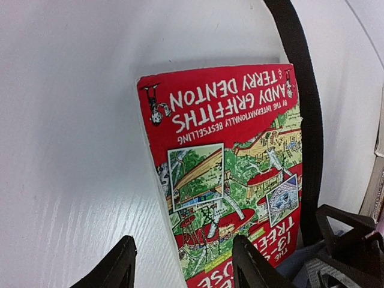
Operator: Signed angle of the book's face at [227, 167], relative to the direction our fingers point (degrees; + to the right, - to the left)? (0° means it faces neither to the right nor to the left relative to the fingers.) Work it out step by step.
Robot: Normal (right, down, forward): (0.40, 0.15, -0.90)
Fingers: (-0.02, -0.45, 0.89)
Result: 23
